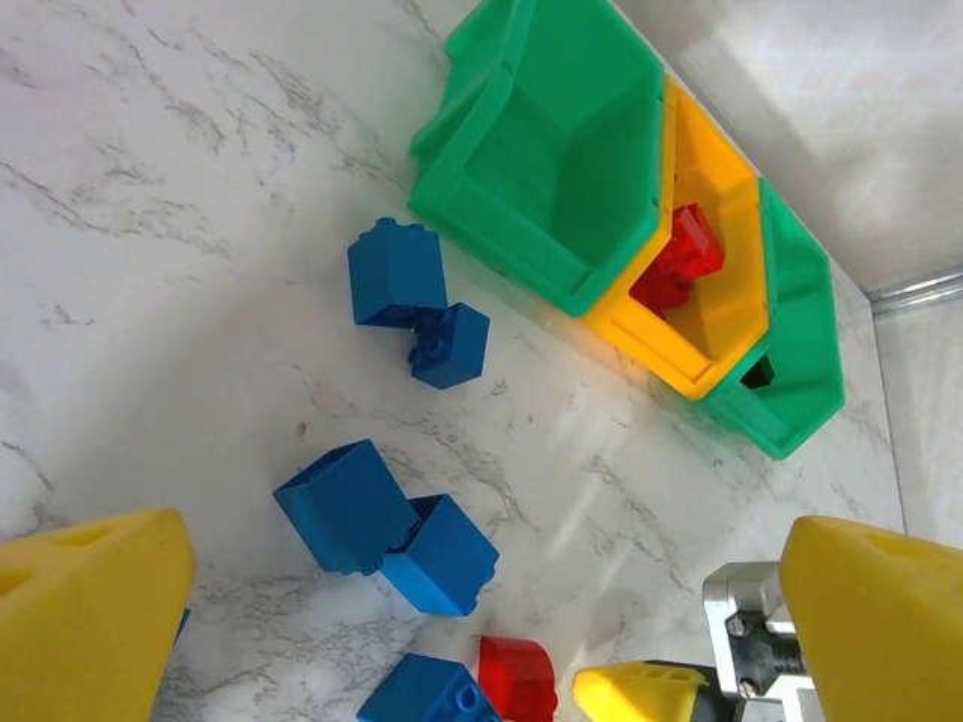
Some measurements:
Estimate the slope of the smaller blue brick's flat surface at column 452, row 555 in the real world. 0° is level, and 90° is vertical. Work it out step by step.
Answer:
Normal (right, down, forward): (0.66, -0.26, -0.71)
Up: (0.64, -0.25, -0.73)
Result: 2°
